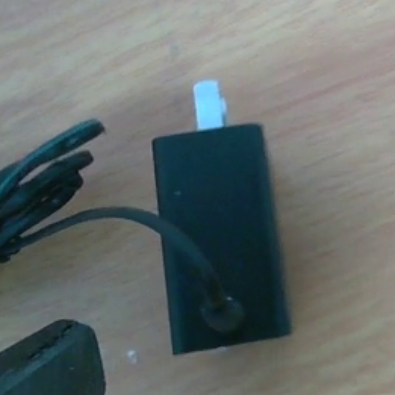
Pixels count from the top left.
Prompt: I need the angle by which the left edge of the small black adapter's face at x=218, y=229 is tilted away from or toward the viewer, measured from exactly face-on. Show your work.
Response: Normal (right, down, forward): (-0.22, -0.15, -0.96)
Result: 11 degrees away

